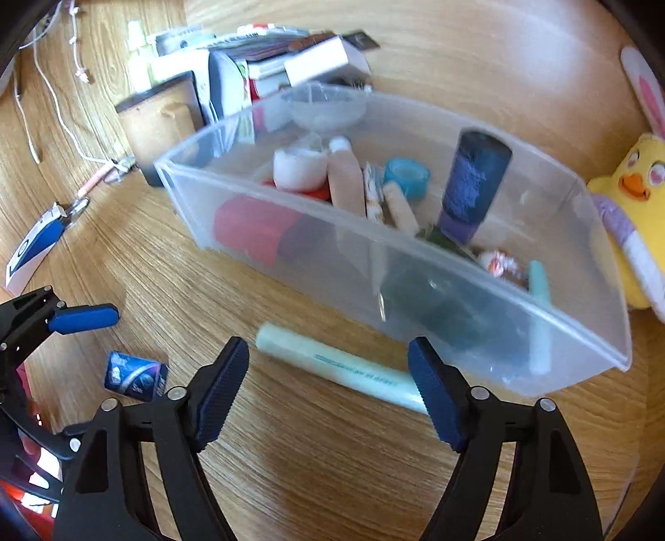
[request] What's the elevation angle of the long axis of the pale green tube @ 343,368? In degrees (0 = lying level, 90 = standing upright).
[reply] 2 degrees
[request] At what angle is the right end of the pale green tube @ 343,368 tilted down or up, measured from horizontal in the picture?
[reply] 21 degrees down
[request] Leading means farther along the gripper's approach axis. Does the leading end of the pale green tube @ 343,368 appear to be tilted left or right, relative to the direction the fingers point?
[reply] left
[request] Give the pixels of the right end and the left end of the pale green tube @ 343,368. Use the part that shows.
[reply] 431,398 and 258,332
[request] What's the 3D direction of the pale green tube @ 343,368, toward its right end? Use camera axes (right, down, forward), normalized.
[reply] (0.93, 0.32, -0.21)
